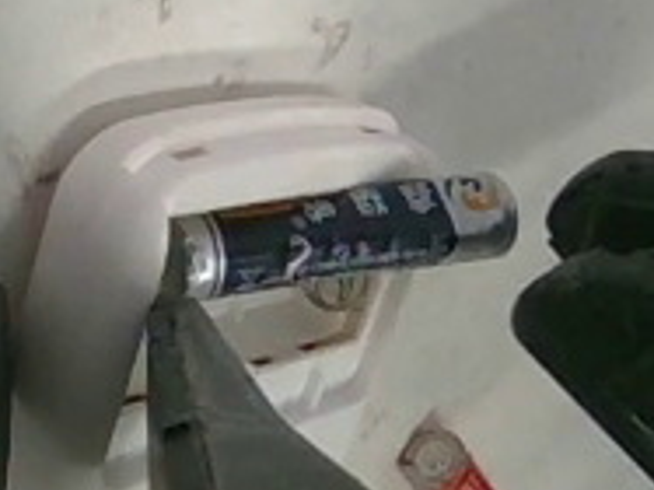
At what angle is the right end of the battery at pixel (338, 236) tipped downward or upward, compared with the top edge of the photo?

8° upward

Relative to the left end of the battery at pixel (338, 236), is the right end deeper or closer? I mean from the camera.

Deeper

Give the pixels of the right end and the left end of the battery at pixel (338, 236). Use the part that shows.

(516, 211) and (165, 260)

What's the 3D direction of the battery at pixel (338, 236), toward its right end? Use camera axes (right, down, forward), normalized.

(0.76, -0.11, 0.65)

